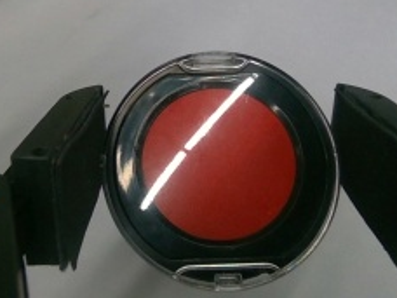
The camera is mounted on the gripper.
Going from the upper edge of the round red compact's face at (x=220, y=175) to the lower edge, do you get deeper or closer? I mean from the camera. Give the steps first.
Normal (right, down, forward): x=0.04, y=-0.24, z=-0.97
Result: Closer
